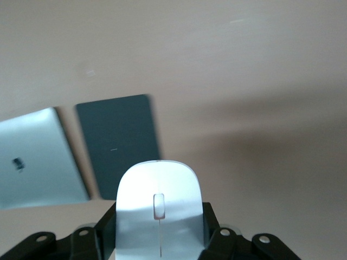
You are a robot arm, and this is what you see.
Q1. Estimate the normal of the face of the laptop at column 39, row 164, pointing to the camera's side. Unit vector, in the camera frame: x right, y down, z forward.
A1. [-0.29, 0.28, -0.92]

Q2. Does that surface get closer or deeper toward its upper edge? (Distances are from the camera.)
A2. Closer

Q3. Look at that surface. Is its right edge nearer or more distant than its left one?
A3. Nearer

